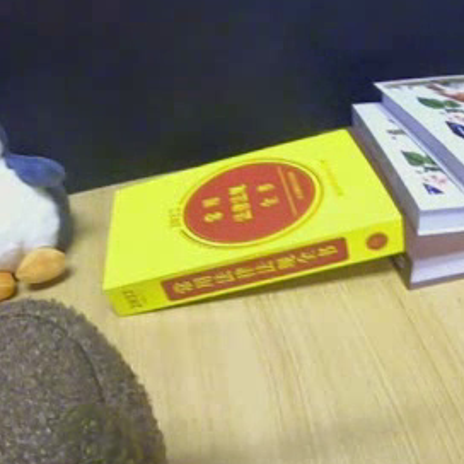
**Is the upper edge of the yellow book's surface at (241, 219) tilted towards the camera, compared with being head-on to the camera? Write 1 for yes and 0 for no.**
0

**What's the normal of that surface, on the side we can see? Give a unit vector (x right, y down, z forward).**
(-0.25, -0.75, -0.61)

